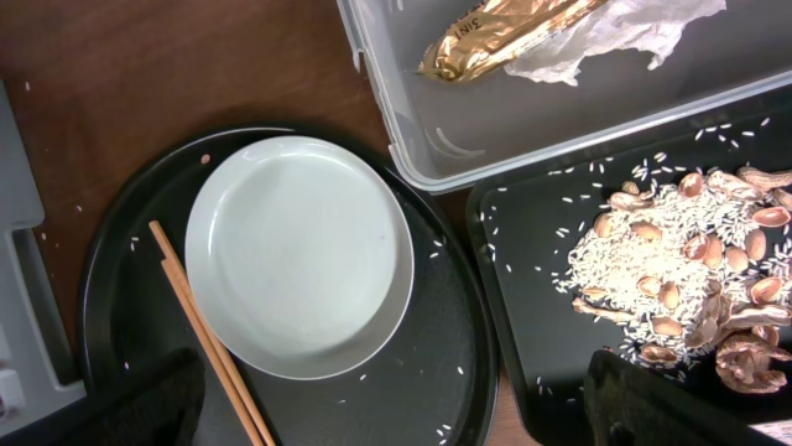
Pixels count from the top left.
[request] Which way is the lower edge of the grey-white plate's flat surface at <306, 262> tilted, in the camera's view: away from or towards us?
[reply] Away
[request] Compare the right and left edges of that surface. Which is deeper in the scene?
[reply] Left
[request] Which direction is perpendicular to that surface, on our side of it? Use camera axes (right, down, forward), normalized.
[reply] [-0.19, 0.09, -0.98]
